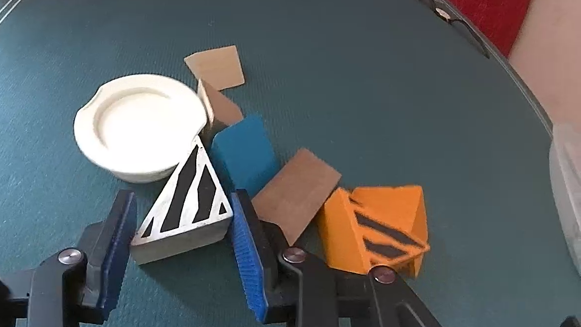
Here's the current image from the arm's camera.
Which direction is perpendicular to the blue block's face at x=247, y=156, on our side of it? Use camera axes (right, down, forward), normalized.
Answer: x=0.65, y=0.06, z=-0.75
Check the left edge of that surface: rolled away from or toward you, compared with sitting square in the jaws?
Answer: Toward
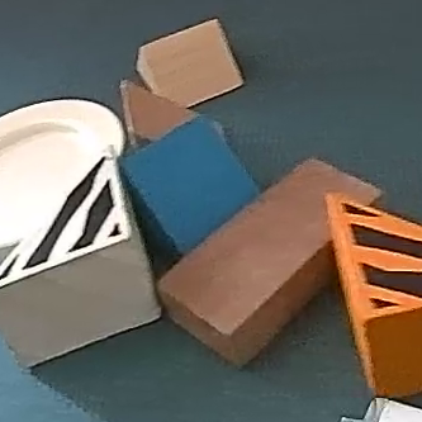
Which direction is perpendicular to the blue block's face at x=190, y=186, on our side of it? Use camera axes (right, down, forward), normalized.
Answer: x=0.18, y=-0.24, z=-0.95
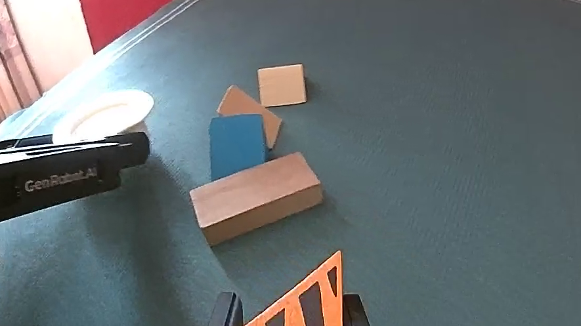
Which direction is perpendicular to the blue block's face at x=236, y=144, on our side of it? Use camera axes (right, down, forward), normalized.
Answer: x=-0.02, y=-0.13, z=-0.99
